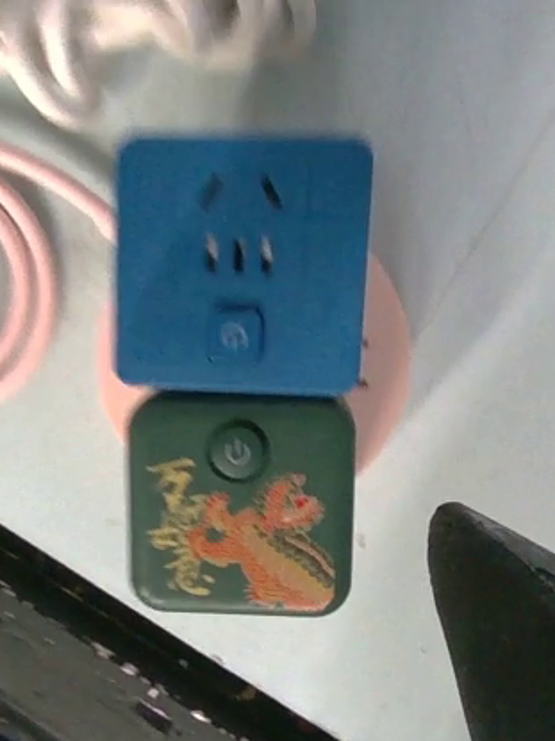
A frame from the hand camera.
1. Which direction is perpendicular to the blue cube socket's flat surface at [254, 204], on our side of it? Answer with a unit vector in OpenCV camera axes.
x=-0.01, y=0.10, z=-0.99
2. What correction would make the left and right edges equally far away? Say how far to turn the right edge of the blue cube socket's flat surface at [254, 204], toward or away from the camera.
Turn it away from the camera by 2 degrees
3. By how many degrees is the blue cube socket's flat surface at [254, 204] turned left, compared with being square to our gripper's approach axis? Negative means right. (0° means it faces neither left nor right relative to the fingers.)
7
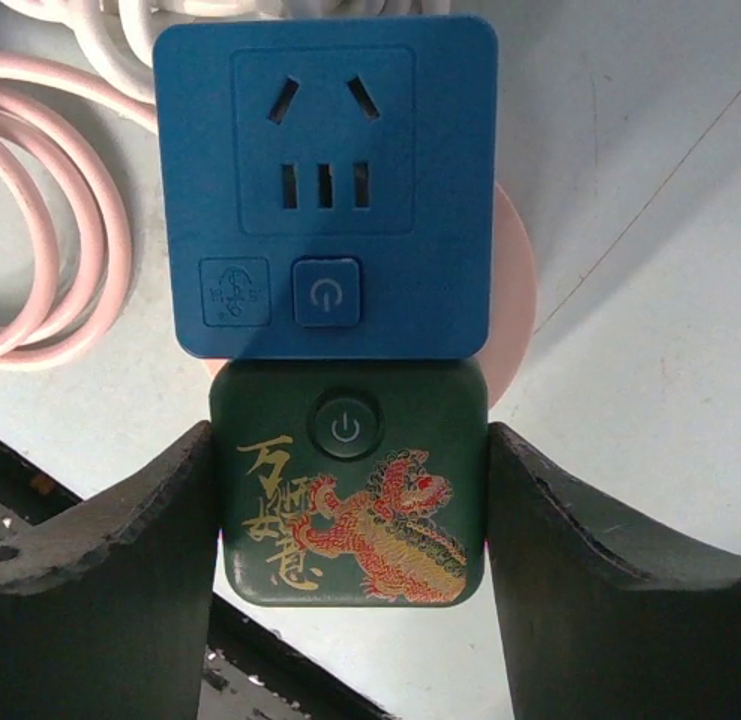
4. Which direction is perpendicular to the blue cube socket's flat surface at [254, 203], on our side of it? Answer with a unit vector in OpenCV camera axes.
x=-0.02, y=0.30, z=-0.95
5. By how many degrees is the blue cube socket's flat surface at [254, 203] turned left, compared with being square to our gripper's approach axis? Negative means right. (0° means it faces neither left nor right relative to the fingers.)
2
